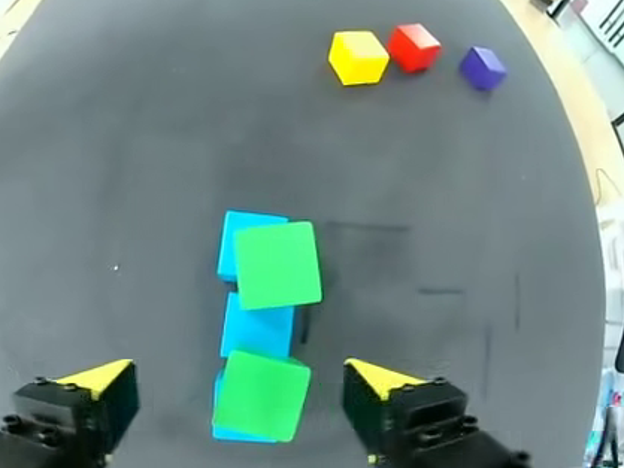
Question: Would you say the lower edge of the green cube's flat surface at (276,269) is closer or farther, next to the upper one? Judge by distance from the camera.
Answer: closer

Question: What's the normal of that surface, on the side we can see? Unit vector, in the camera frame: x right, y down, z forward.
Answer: (0.18, -0.25, -0.95)

